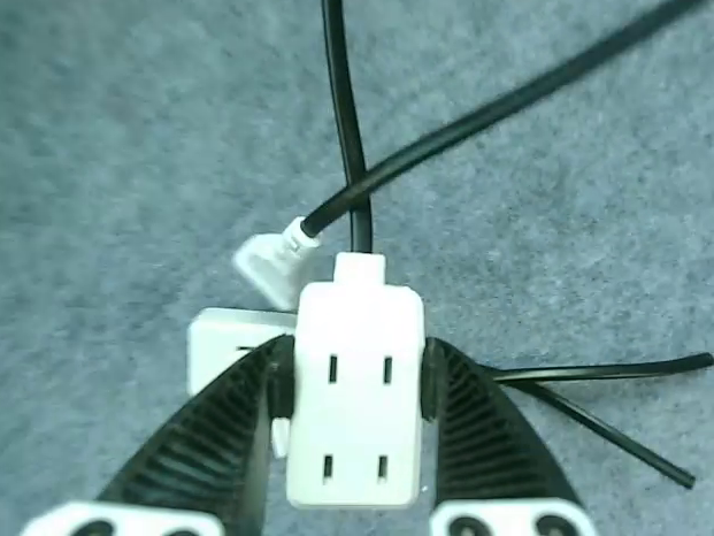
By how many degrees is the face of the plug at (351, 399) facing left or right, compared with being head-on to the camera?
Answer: 0 degrees.
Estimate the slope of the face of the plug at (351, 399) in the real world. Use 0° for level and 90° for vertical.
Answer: 16 degrees.
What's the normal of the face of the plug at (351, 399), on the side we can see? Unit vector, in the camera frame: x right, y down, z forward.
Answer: (0.02, -0.04, -1.00)
